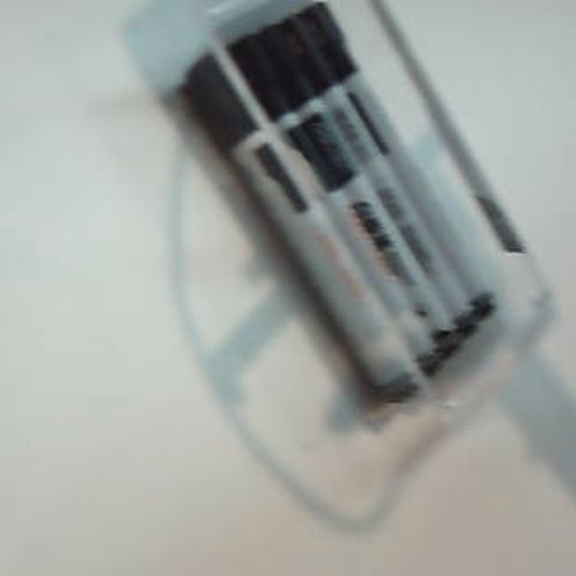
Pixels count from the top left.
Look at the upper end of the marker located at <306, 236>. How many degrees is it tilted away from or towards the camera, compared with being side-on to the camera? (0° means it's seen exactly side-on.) 2 deg towards
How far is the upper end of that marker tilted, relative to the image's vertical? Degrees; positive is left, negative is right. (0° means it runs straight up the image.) 33
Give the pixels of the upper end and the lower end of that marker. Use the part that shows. <195, 64> and <412, 397>
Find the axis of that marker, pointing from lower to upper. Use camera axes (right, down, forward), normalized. x=-0.56, y=-0.83, z=-0.06
